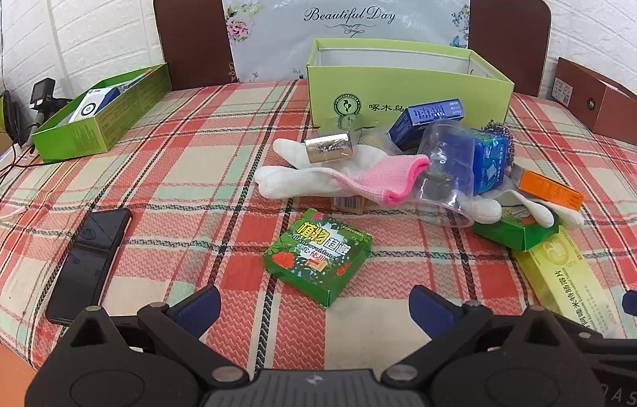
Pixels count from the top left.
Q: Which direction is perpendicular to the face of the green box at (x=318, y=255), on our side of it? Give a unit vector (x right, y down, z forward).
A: [-0.04, -0.75, -0.66]
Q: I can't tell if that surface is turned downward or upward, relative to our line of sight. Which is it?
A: Upward
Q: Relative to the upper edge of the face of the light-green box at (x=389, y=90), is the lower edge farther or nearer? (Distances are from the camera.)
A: Farther
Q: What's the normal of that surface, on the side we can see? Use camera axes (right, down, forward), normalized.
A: [-0.05, 0.71, -0.71]
